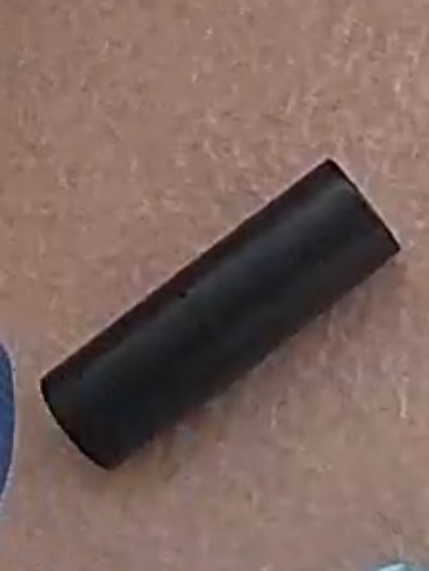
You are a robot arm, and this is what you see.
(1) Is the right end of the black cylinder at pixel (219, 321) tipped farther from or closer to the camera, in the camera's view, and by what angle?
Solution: closer by 8 deg
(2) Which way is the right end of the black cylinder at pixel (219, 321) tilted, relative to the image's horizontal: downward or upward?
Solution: up
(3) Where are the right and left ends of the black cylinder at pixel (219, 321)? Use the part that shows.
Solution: (368, 199) and (68, 441)
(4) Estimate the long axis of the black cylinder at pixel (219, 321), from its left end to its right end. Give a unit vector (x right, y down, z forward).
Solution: x=0.77, y=-0.63, z=-0.12
